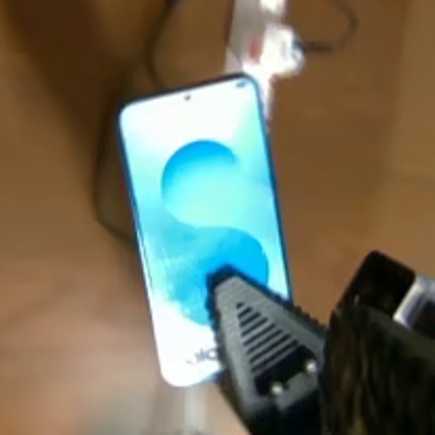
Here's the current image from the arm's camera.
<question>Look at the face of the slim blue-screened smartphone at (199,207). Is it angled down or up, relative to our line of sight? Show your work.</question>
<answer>Normal (right, down, forward): x=0.43, y=0.30, z=-0.85
Result: down</answer>
